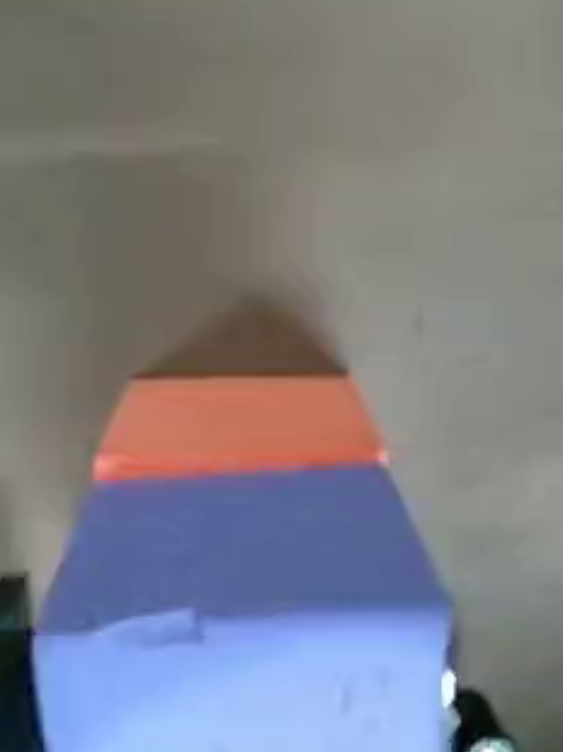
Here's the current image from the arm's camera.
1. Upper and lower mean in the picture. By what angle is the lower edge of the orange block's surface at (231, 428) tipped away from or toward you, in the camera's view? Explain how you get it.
Normal (right, down, forward): x=0.00, y=-0.97, z=-0.23
Result: 74° toward
